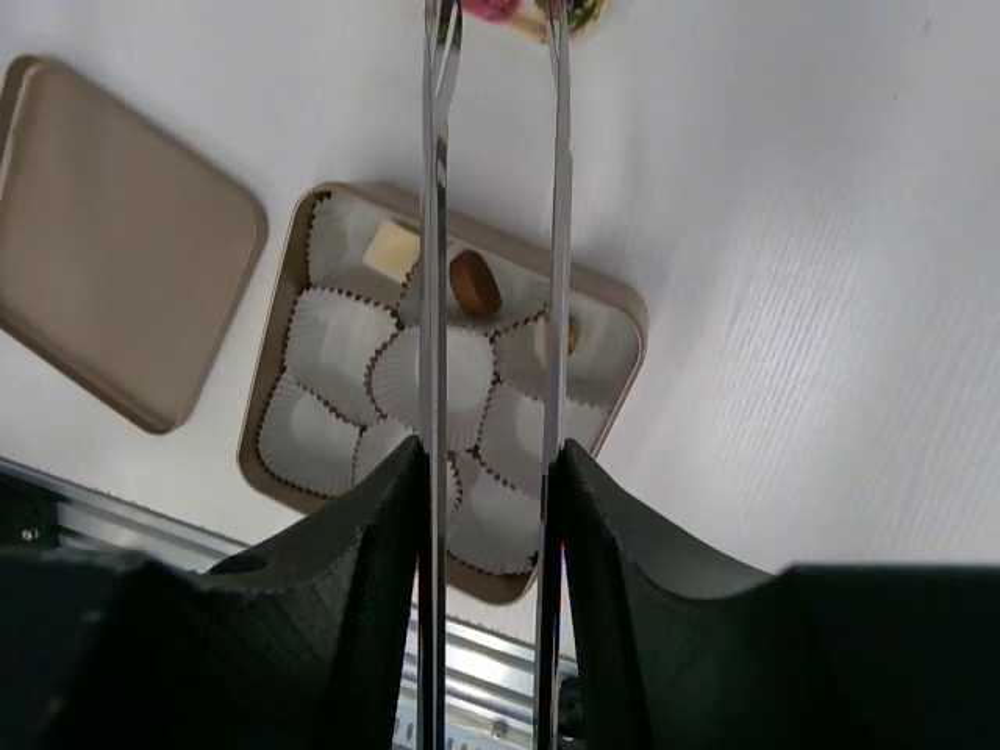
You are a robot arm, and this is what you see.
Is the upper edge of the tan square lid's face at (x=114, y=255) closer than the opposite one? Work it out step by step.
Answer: Normal (right, down, forward): x=-0.24, y=0.30, z=-0.92
Result: yes
